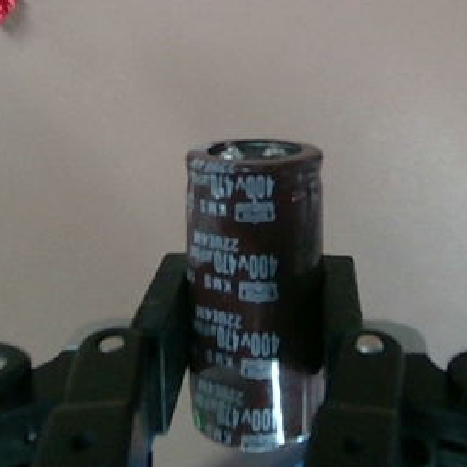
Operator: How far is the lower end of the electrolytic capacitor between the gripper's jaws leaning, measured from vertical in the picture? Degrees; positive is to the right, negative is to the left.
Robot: -1
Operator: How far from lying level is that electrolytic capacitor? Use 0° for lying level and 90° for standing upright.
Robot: 8°
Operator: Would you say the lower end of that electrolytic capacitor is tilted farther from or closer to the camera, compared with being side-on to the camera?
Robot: Farther from the camera
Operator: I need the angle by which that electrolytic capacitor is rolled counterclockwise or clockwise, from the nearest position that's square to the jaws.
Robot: Clockwise by 3°
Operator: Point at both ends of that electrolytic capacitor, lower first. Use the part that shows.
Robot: (251, 450) and (258, 140)
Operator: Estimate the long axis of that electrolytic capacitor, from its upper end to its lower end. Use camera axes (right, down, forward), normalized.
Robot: [-0.01, 0.96, 0.28]
